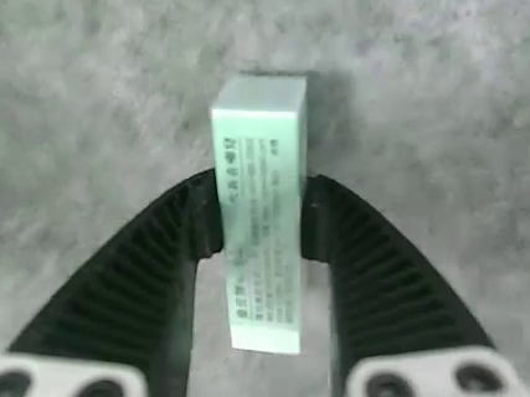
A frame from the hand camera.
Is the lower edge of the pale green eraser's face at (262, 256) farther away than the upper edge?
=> Yes
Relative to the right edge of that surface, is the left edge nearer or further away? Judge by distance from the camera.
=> Further away
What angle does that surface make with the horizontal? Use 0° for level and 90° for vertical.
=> 5 deg
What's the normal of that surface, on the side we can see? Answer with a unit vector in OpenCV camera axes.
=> [-0.17, 0.60, -0.79]
